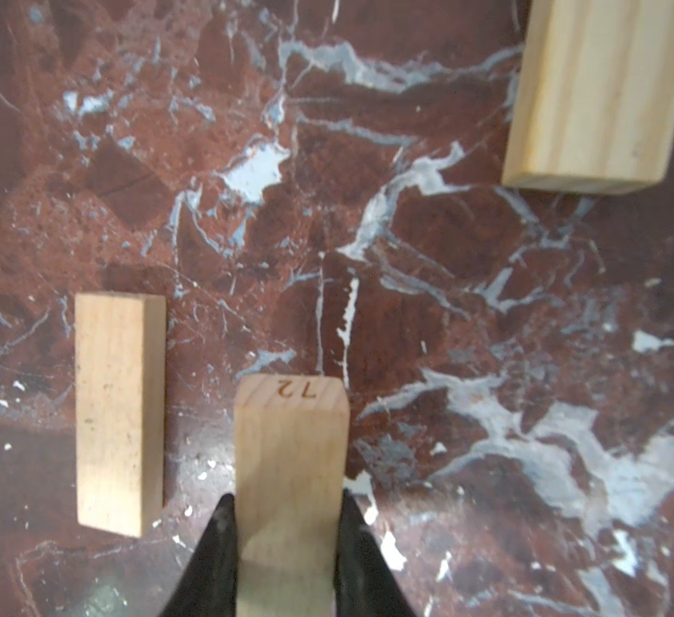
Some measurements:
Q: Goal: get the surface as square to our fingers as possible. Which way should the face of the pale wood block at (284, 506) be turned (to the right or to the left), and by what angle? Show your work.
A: Normal (right, down, forward): [0.08, 0.22, -0.97]
Fingers: [-0.15, -0.45, 0.88]
Result: turn it 5° to the right
